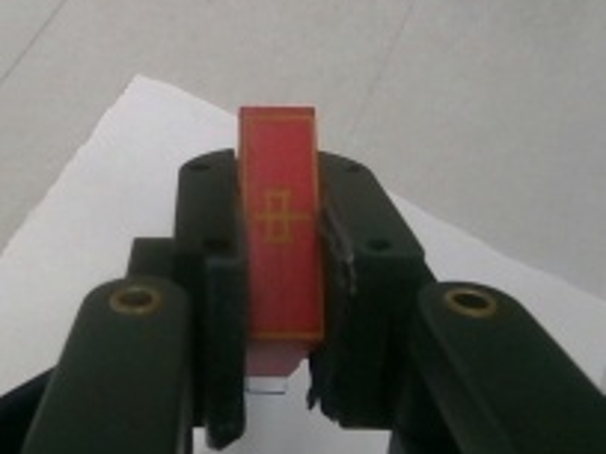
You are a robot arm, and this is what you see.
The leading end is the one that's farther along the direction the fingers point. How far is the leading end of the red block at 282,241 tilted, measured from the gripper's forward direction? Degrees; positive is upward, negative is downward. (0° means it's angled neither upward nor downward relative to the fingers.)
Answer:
62
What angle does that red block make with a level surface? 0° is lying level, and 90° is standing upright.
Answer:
11 degrees
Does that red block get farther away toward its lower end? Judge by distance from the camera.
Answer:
no
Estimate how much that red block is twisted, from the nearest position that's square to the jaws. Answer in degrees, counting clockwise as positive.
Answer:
-3
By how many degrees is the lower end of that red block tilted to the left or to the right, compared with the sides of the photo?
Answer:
4 degrees right
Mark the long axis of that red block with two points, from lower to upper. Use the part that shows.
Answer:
291,375 and 273,106
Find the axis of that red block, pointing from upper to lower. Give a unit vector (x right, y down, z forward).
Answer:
(0.07, 0.97, -0.23)
